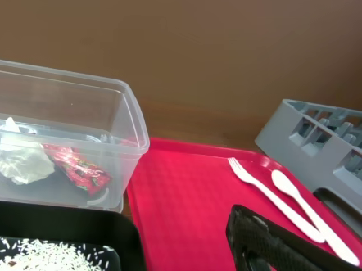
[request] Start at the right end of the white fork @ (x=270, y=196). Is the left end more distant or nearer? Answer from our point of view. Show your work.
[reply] Ends: left (x=227, y=159); right (x=323, y=241)
Axis, right to left (right, down, forward): (-0.53, -0.52, 0.67)
Result: More distant.
